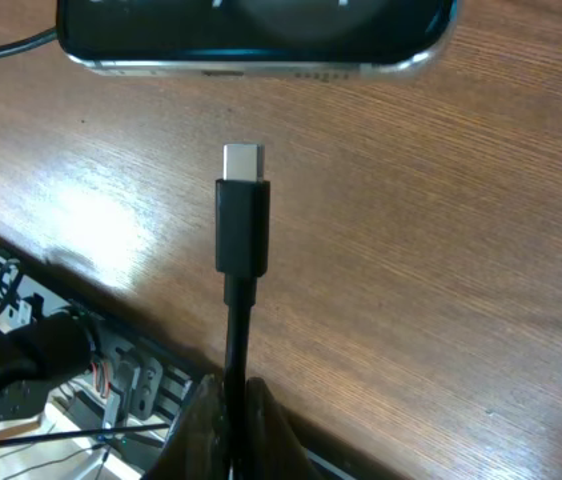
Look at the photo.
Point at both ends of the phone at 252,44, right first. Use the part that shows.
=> 450,43 and 59,46
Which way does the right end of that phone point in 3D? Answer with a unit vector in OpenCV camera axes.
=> x=0.96, y=0.14, z=-0.25
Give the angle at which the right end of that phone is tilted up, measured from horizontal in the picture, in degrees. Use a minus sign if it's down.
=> 0
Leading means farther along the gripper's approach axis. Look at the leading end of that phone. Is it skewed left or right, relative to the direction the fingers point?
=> Left.
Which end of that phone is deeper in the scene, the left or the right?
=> Left.
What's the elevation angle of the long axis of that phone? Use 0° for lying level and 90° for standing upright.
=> 5 deg.
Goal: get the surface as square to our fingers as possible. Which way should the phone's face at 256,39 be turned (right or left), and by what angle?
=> Turn it 21 deg right.
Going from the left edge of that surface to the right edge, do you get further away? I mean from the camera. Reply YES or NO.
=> NO
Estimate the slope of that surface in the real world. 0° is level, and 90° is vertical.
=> 11 deg.
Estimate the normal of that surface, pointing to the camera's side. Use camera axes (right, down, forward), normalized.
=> x=-0.25, y=0.01, z=-0.97
